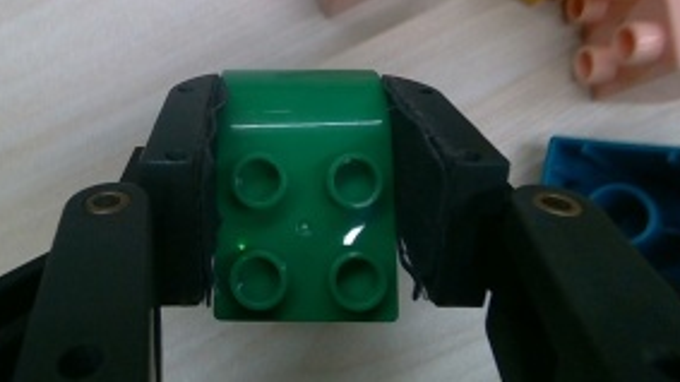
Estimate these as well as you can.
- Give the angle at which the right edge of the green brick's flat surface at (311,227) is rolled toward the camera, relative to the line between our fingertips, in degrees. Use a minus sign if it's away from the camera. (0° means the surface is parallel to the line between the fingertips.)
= 1
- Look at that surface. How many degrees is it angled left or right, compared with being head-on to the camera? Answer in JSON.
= {"direction": "right", "degrees": 5}
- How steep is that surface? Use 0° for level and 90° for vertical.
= 8 degrees.
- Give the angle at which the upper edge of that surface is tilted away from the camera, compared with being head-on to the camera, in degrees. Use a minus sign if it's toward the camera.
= -8
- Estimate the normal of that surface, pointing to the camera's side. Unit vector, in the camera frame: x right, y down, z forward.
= x=0.13, y=0.07, z=-0.99
